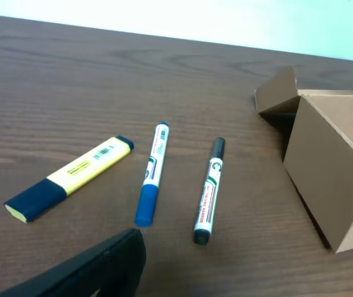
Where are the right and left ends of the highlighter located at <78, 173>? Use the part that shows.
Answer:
<129, 139> and <13, 215>
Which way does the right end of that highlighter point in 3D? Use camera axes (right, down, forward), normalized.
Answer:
[0.61, -0.53, 0.59]
